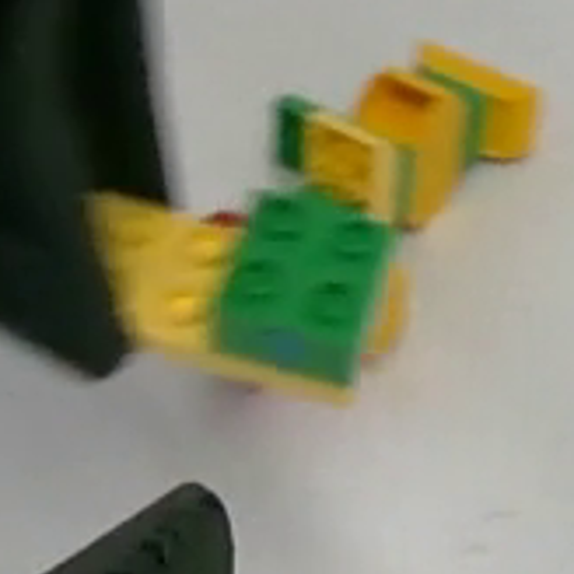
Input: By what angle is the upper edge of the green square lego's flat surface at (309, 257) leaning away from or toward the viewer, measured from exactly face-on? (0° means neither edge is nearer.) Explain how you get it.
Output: Normal (right, down, forward): x=-0.02, y=-0.55, z=-0.84
Result: Away from the viewer by 34°.
